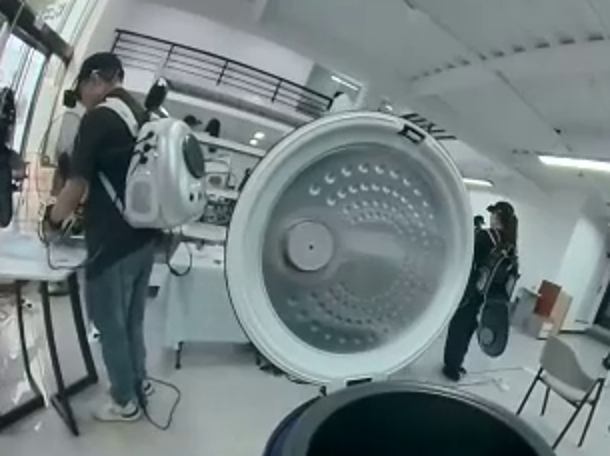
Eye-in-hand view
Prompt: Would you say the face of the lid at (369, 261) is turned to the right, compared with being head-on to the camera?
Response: yes

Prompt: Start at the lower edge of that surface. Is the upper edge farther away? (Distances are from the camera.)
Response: no

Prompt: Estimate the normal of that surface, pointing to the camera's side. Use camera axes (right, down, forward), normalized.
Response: (0.33, 0.13, -0.93)

